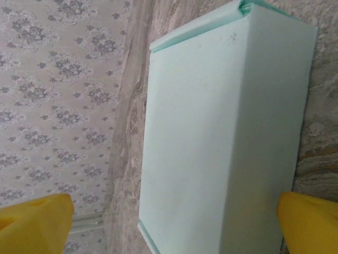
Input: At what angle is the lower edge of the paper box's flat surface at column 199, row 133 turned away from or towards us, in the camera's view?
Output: 1 degree away
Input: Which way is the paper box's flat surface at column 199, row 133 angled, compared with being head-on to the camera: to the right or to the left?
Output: Left
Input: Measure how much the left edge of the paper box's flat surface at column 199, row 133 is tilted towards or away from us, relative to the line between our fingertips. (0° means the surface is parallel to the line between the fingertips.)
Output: 62 degrees away
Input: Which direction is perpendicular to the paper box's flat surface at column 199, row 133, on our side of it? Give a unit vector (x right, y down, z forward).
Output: x=-0.89, y=-0.01, z=-0.45
